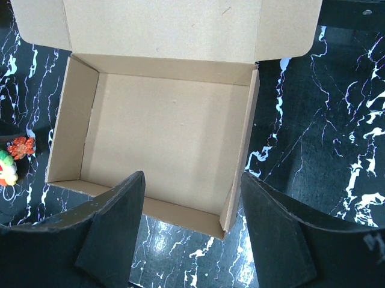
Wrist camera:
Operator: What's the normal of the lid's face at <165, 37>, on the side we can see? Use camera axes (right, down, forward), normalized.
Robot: (-0.33, 0.39, -0.86)
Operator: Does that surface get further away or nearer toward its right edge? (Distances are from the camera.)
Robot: nearer
